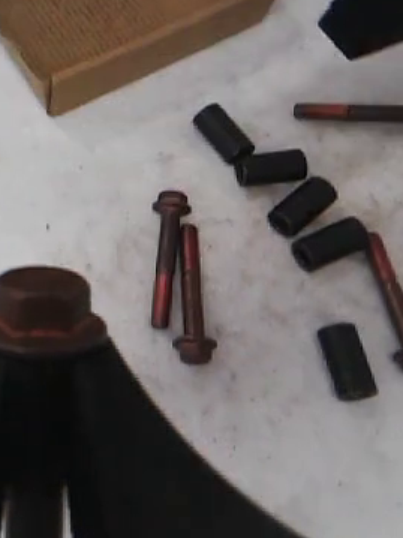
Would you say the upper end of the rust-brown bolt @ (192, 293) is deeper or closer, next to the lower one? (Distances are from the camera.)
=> deeper
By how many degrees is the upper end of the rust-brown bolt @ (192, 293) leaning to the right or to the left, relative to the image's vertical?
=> 3° to the left
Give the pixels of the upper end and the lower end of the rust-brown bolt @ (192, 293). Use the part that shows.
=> (188, 223) and (196, 364)
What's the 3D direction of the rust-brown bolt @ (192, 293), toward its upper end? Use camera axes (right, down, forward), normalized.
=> [-0.04, -0.91, 0.42]
